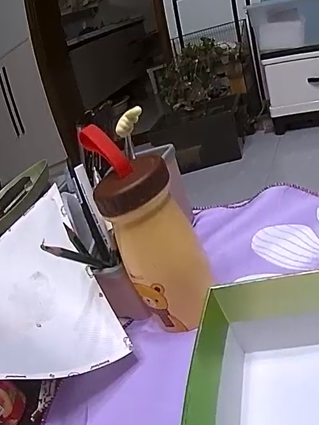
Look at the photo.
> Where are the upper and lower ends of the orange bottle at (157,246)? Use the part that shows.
(123,163) and (197,327)
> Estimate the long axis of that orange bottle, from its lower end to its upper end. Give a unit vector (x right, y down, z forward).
x=-0.38, y=-0.85, z=-0.35
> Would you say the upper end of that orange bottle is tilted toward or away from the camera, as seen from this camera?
Toward the camera
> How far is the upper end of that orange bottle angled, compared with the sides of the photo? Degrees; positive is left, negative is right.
24
